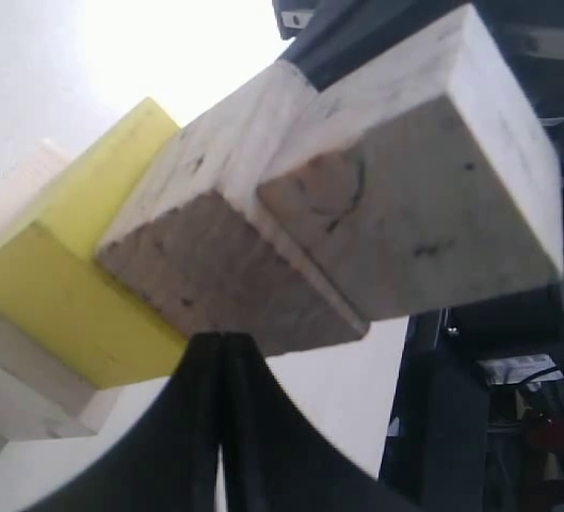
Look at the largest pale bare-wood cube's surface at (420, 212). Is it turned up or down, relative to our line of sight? down
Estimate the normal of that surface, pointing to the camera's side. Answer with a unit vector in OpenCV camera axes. (-0.28, 0.69, -0.66)
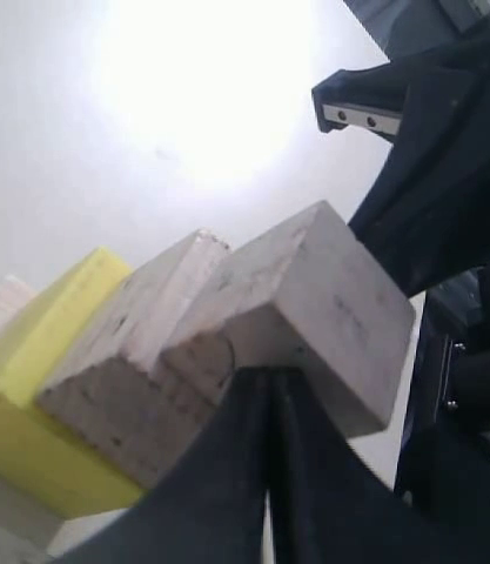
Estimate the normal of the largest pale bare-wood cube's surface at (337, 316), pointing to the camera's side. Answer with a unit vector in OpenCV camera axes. (0.64, -0.35, -0.68)
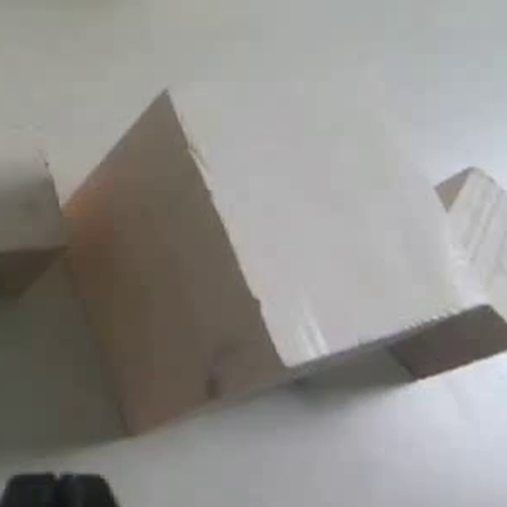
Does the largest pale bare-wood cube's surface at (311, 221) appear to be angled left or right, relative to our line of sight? right
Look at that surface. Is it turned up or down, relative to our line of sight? up
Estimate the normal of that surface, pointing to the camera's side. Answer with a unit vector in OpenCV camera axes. (0.56, -0.41, -0.72)
